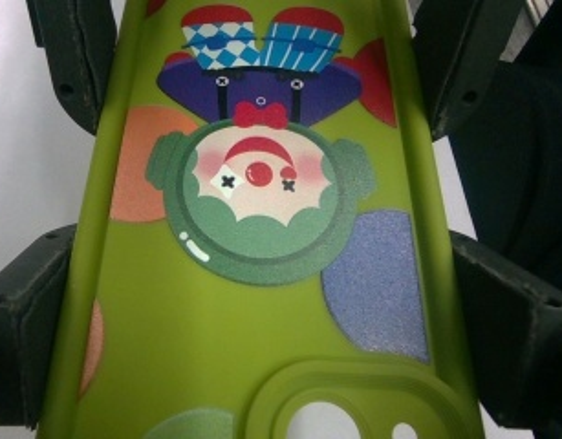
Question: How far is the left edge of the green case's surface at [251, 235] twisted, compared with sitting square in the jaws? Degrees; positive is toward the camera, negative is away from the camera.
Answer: 0

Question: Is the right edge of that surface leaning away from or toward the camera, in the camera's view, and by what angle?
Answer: Away from the camera by 5 degrees.

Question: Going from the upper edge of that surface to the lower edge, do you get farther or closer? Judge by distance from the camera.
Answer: Closer.

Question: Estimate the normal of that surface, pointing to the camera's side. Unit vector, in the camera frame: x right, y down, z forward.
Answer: x=0.15, y=-0.37, z=-0.92

